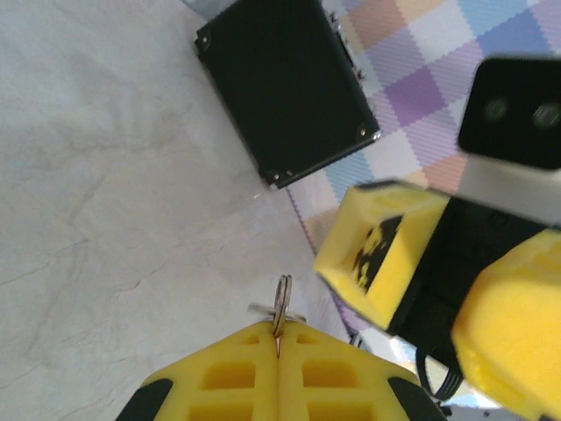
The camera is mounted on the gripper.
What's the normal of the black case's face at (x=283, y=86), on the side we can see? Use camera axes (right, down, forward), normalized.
x=-0.29, y=0.30, z=-0.91
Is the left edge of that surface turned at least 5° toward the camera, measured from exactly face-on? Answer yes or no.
no
